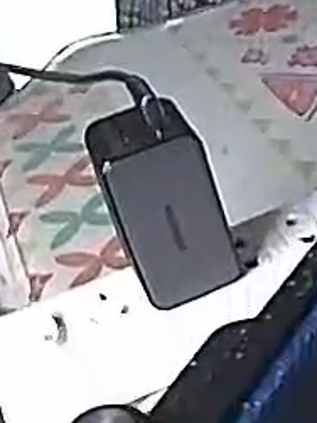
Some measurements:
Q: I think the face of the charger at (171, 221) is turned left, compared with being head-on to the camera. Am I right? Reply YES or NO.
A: NO
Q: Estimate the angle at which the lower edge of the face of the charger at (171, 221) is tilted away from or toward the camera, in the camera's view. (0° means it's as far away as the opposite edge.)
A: away by 26°
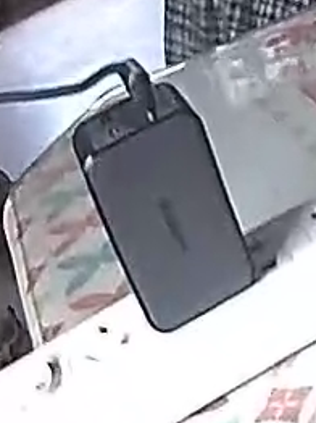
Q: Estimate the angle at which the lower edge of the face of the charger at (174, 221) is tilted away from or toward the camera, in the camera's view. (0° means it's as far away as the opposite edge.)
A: away by 22°
